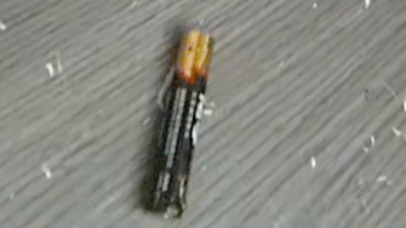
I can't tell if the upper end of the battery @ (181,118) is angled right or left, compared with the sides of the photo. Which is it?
Right
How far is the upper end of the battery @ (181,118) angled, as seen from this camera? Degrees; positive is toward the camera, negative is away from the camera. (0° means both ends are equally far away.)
-6
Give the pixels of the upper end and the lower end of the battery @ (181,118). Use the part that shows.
(199,29) and (161,215)
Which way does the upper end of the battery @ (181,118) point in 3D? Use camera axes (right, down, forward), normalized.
[0.20, -0.97, 0.12]
